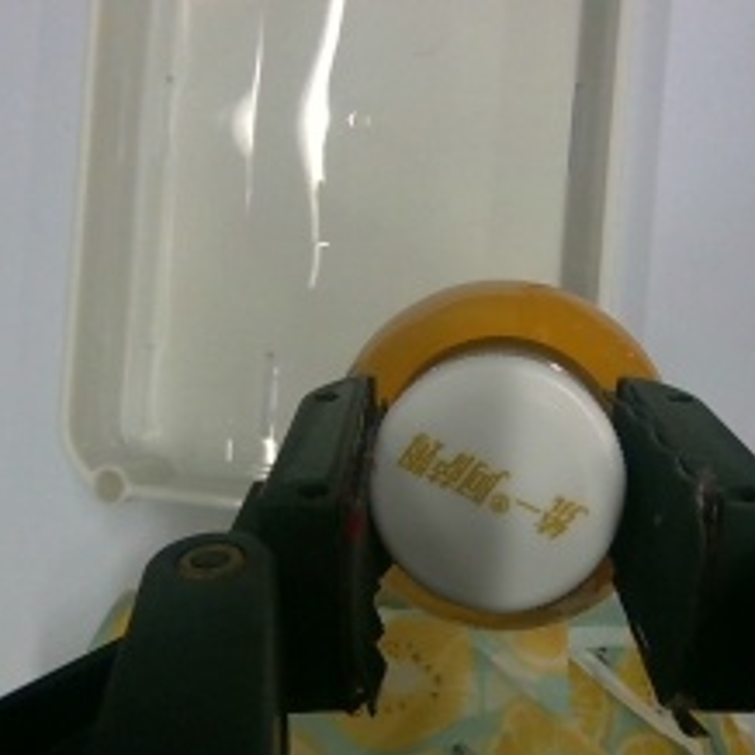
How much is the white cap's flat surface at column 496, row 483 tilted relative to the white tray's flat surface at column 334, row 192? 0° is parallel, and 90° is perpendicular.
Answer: 6 degrees
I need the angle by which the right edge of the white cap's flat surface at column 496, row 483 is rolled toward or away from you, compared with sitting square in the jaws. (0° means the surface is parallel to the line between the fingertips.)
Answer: 5 degrees toward
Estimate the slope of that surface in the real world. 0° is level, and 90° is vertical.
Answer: 6 degrees
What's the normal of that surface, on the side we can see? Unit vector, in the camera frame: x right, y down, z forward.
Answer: (-0.16, 0.06, -0.99)
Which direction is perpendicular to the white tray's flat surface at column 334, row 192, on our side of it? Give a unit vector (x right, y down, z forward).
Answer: (-0.19, -0.04, -0.98)
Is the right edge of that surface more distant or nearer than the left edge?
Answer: nearer
